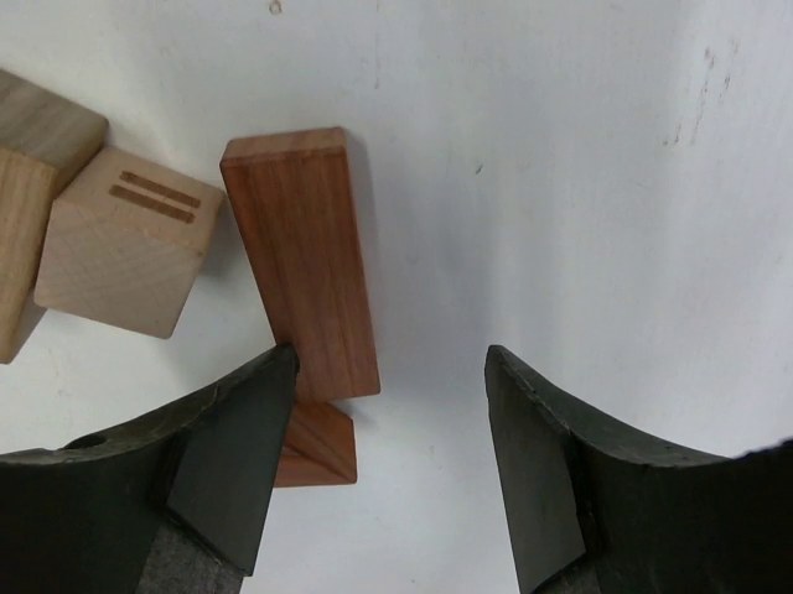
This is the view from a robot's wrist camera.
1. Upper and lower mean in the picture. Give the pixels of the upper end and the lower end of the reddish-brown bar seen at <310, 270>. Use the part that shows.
<270, 131> and <349, 401>
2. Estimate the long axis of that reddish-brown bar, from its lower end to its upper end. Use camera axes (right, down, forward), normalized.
x=-0.13, y=-0.77, z=-0.63
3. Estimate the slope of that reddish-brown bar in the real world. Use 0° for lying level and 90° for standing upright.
1°
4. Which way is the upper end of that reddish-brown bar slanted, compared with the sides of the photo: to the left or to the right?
Left
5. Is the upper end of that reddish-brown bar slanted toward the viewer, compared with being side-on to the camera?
Yes
